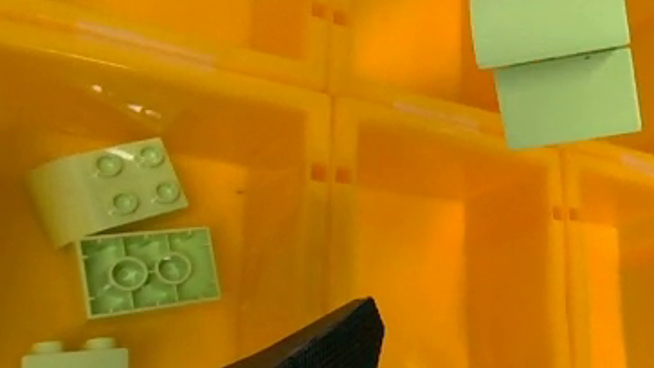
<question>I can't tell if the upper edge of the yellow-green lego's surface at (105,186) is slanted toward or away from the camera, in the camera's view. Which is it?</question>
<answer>away</answer>
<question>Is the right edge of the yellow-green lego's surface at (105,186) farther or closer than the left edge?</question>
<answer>farther</answer>
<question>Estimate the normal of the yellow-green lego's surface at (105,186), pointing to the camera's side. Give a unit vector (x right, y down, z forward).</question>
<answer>(0.40, -0.23, -0.89)</answer>
